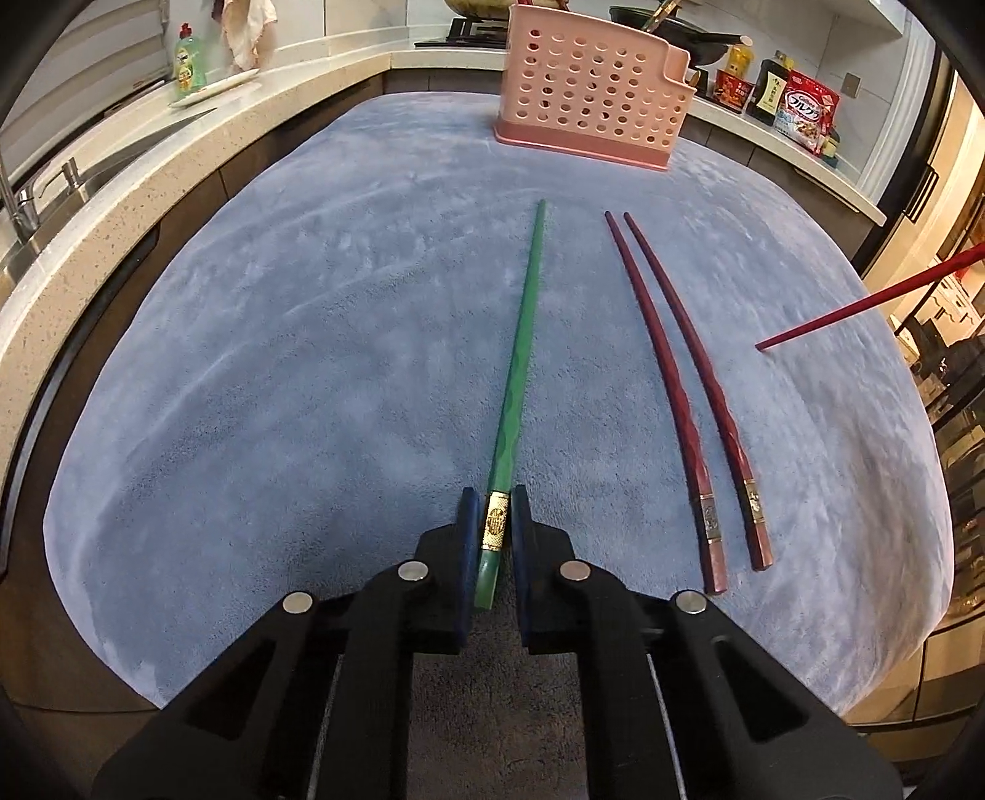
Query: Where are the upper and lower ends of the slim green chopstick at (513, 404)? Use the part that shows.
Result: (542, 199) and (479, 608)
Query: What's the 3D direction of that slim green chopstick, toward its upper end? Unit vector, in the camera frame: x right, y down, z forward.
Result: x=0.16, y=-0.83, z=0.53
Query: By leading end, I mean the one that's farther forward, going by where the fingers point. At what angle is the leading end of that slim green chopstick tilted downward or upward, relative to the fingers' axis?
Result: up by 42°
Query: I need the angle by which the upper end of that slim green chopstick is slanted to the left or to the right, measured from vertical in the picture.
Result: right by 9°
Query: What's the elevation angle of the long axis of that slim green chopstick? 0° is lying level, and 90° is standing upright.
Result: 0°
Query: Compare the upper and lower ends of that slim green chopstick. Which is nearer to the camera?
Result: lower
